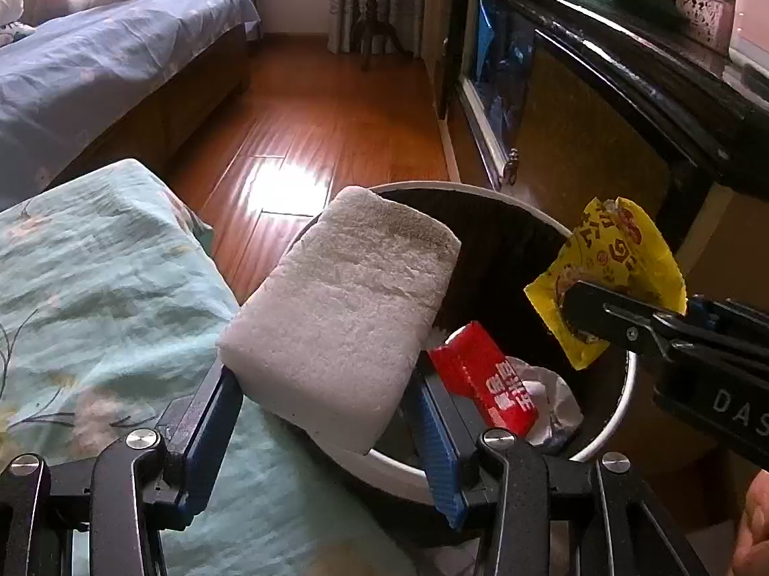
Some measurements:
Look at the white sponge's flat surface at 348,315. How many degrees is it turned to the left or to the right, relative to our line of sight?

To the right by 9 deg

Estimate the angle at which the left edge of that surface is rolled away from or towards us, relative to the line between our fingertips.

Towards us by 4 deg

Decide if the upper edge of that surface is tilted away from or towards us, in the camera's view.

Away from us

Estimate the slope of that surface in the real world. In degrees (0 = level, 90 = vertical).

7 deg

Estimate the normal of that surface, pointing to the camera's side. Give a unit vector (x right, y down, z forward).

(0.20, -0.60, -0.78)

